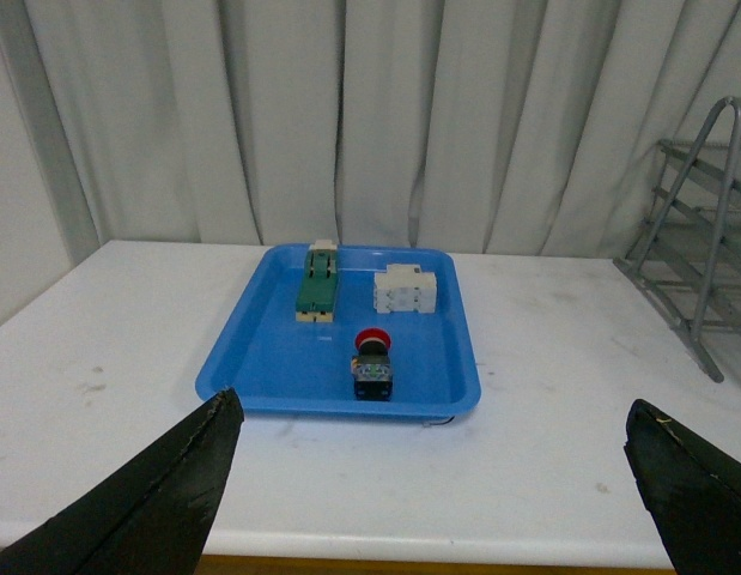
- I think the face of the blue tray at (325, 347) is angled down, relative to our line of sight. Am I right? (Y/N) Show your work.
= Normal (right, down, forward): [0.01, -0.86, -0.52]
Result: N
